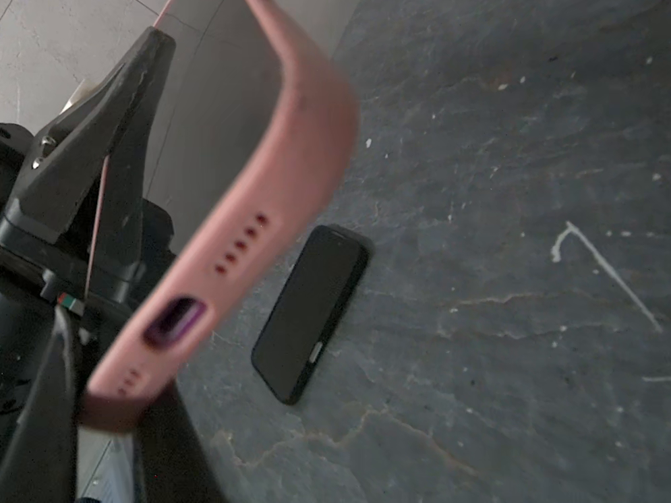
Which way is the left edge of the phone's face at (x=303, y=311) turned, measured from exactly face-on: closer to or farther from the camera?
farther

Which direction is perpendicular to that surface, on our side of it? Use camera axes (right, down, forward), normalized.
x=-0.67, y=-0.40, z=-0.63

